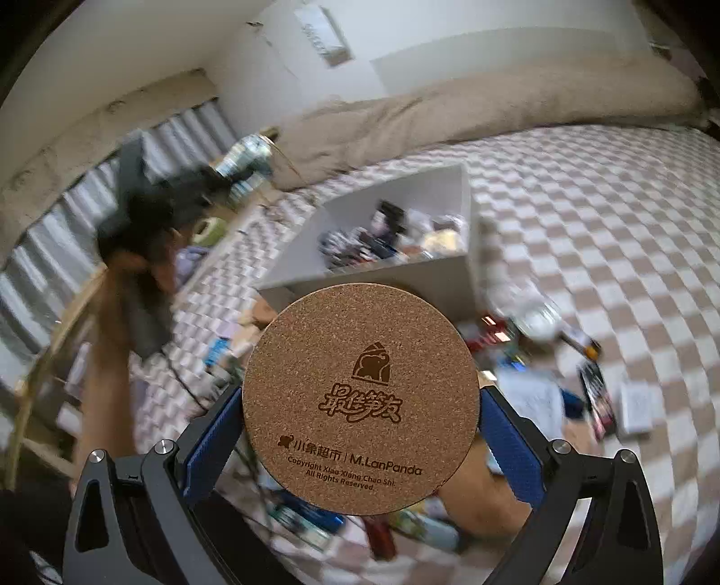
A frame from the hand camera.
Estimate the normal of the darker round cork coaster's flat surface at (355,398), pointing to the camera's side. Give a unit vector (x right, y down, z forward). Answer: x=0.00, y=-0.31, z=-0.95
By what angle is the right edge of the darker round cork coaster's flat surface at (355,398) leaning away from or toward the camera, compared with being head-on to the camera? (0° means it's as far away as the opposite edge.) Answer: Toward the camera by 1°
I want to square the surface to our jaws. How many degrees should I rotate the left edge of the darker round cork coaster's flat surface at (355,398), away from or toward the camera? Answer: 0°
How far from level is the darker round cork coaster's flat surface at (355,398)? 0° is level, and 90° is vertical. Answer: 38°
